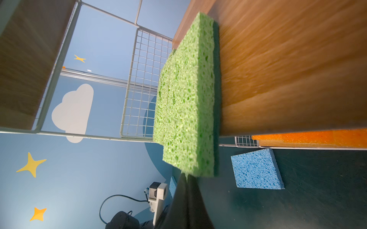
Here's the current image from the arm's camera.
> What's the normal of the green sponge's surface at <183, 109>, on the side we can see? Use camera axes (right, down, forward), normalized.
[-0.92, -0.11, -0.39]
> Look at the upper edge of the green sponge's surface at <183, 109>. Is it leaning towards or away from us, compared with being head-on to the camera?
away from us
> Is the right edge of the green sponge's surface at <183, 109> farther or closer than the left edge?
closer
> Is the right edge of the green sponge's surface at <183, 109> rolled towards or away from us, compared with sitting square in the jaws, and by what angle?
towards us by 66°
